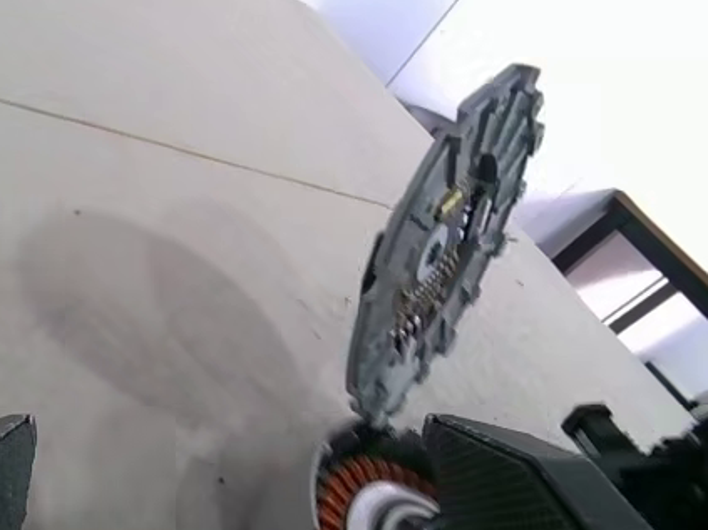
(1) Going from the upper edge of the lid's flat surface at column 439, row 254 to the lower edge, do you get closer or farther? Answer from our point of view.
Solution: Farther.
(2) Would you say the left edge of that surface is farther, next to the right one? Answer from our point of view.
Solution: No.
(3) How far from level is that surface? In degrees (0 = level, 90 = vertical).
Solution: 65°.
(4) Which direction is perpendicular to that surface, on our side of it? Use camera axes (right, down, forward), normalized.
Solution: (0.79, 0.38, -0.49)
